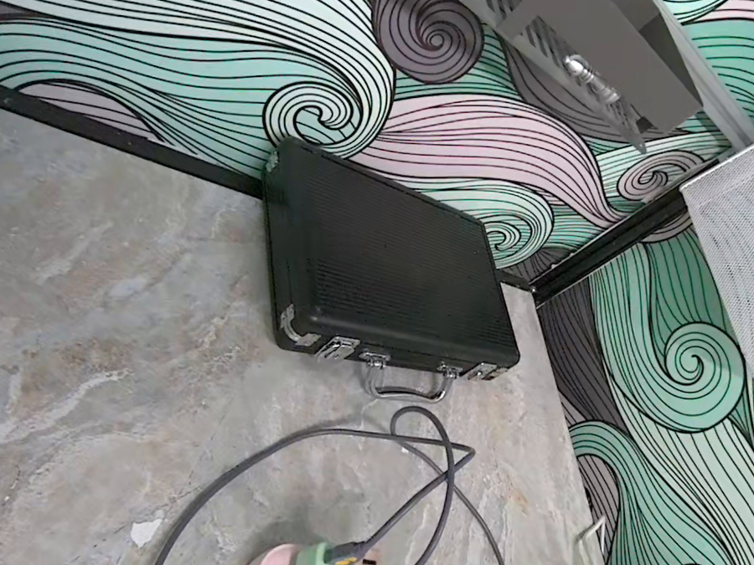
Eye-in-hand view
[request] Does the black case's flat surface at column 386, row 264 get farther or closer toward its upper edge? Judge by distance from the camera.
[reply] Farther
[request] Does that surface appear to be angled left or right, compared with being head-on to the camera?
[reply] Right
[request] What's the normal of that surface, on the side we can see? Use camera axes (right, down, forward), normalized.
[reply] x=0.58, y=-0.48, z=-0.66
